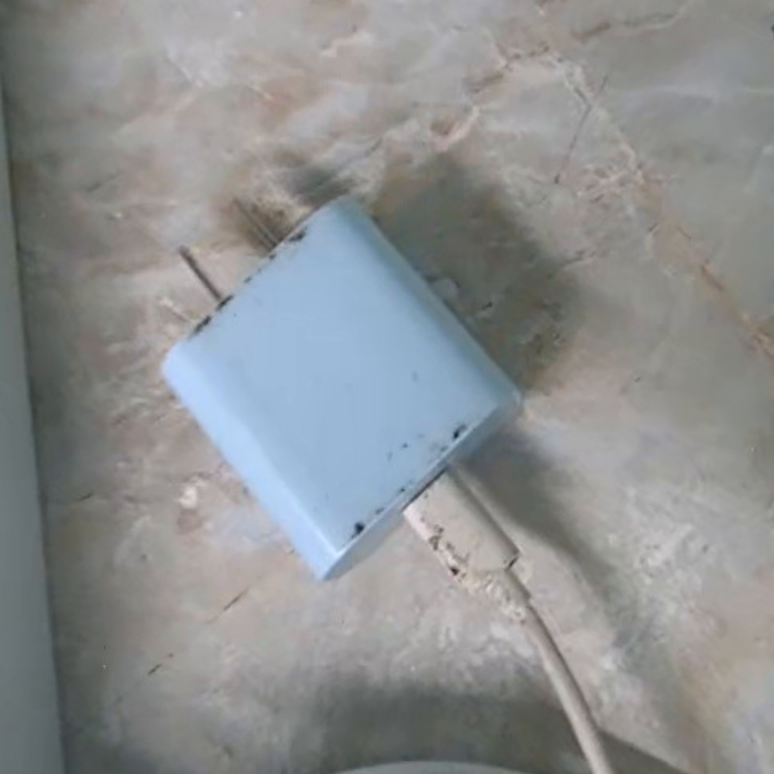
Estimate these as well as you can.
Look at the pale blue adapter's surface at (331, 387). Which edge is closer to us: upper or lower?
the lower edge

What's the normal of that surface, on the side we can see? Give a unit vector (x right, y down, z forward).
[-0.10, -0.14, -0.98]

